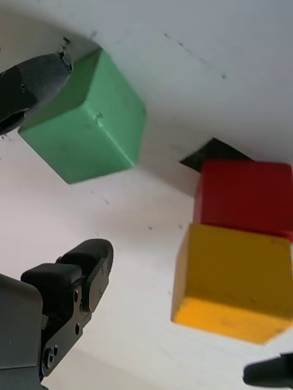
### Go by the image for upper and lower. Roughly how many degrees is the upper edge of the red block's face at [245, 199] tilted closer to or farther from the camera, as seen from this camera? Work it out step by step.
Normal (right, down, forward): x=0.04, y=-0.59, z=-0.81
Result: Farther by 36°

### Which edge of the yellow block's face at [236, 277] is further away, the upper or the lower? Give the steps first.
Normal (right, down, forward): x=0.09, y=-0.57, z=-0.82
Result: Upper

